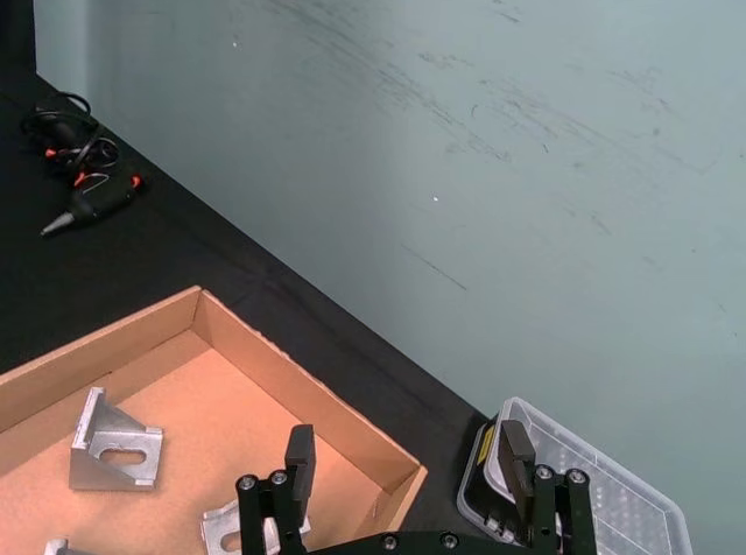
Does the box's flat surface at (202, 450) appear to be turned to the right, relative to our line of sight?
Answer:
Yes.
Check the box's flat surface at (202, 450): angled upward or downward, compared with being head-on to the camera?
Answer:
Up.
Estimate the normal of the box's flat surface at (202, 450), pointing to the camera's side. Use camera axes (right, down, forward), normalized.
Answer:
[0.42, -0.74, -0.53]
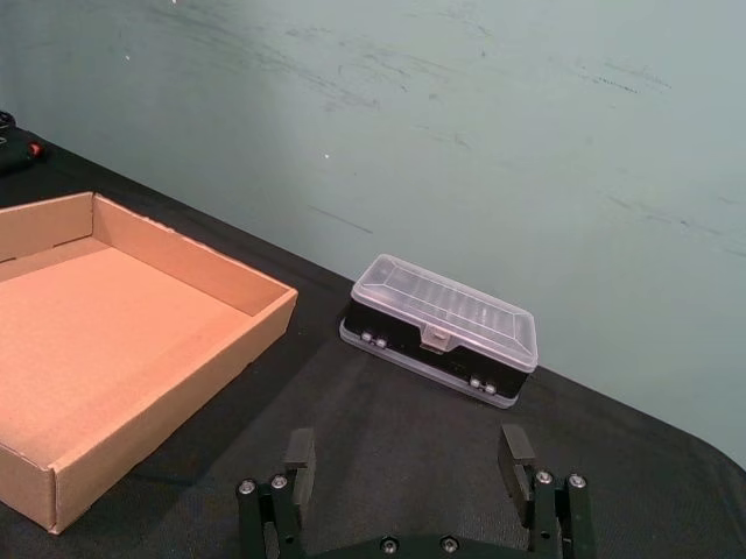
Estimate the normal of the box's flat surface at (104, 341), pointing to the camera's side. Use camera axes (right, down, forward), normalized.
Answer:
[0.31, -0.85, -0.43]
